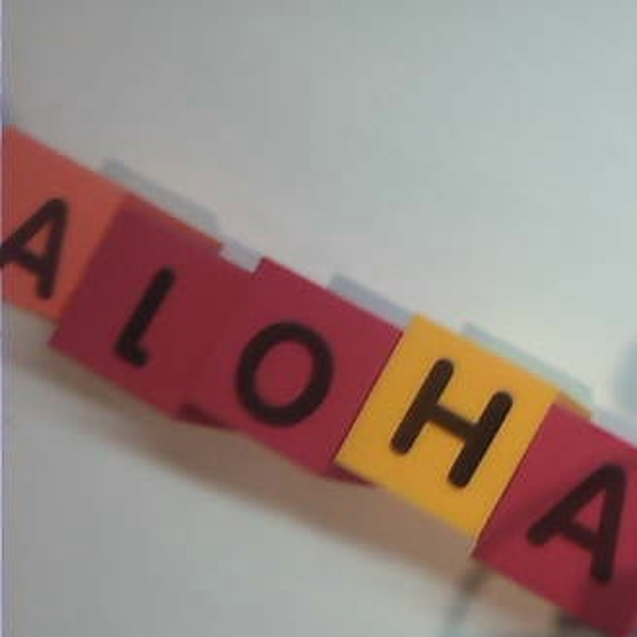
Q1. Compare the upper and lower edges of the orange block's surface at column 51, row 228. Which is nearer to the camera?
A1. Lower.

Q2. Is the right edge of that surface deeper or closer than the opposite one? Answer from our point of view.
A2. Closer.

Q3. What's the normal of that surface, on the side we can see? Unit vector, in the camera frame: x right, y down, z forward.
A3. x=-0.46, y=-0.20, z=-0.86

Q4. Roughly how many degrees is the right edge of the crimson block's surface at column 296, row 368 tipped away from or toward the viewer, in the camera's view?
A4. 30 degrees toward.

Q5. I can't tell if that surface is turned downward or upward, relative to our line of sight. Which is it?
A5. Up.

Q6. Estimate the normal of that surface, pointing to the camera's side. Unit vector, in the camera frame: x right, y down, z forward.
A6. x=-0.47, y=-0.20, z=-0.86

